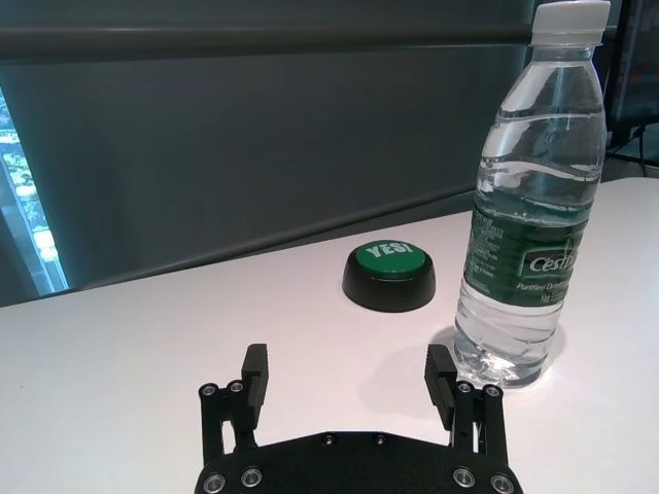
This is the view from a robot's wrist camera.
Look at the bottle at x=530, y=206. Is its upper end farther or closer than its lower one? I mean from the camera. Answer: closer
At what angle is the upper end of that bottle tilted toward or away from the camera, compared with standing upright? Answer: 4 degrees away from the camera
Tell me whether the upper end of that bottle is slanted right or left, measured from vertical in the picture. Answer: right
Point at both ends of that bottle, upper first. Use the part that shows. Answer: x=575, y=0 and x=491, y=382
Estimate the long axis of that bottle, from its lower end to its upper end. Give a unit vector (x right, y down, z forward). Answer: [0.02, -0.92, -0.38]
